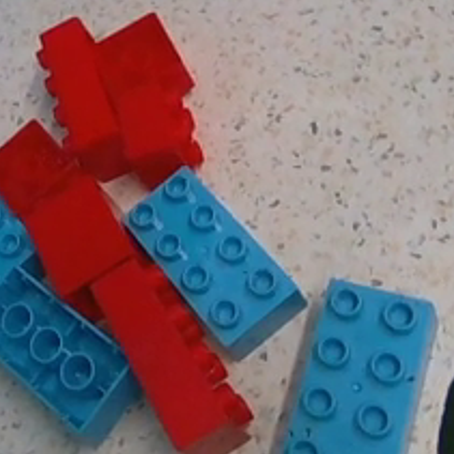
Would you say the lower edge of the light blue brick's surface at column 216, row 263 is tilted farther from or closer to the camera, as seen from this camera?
closer to the camera

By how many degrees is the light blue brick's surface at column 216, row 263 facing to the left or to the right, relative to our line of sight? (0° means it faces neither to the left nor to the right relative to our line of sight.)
to the left by 15 degrees

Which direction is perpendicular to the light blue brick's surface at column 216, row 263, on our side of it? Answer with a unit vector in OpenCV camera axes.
[-0.23, -0.36, -0.90]

